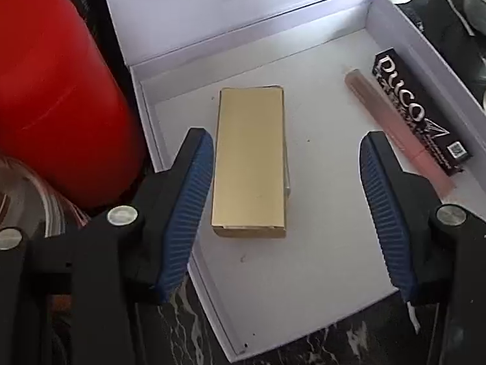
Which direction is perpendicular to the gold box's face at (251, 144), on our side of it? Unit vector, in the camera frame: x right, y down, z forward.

(-0.05, -0.32, -0.95)

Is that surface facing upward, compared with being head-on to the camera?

Yes.

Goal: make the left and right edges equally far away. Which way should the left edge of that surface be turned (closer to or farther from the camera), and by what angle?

Turn it closer to the camera by 2°.

